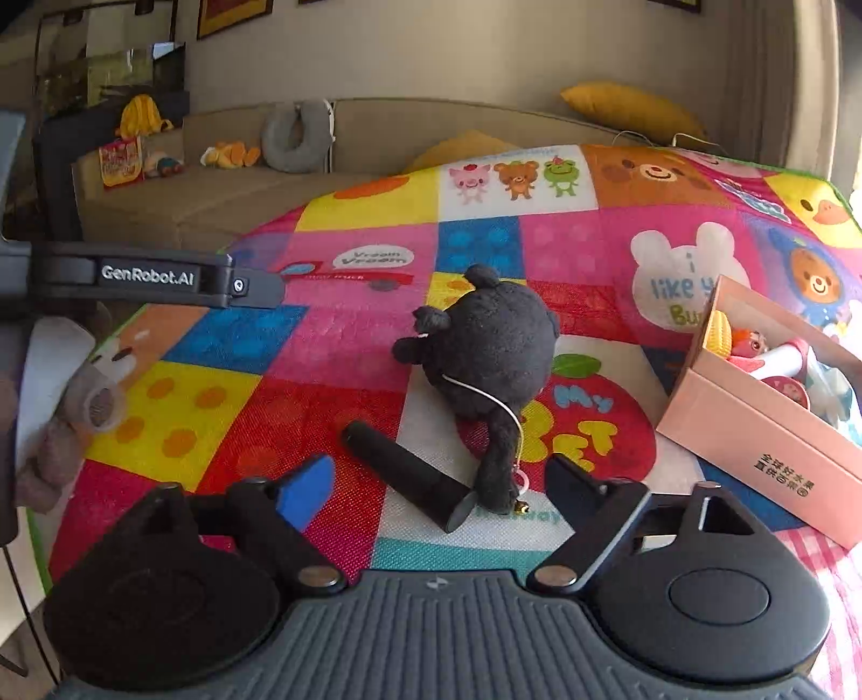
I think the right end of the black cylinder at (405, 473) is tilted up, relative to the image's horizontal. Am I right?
no
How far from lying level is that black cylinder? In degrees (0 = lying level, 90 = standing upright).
7 degrees
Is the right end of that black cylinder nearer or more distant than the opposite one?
nearer
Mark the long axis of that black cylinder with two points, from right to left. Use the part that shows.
(466, 518) and (346, 426)
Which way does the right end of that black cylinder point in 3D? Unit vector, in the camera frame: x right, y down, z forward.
[0.71, 0.35, -0.61]
